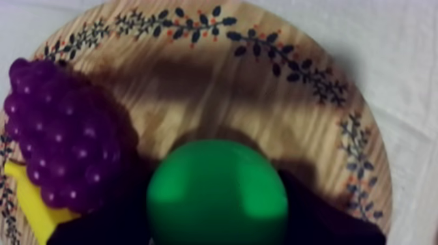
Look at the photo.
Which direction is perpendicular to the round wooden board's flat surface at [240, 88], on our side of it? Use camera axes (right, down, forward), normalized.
x=-0.13, y=0.04, z=-0.99
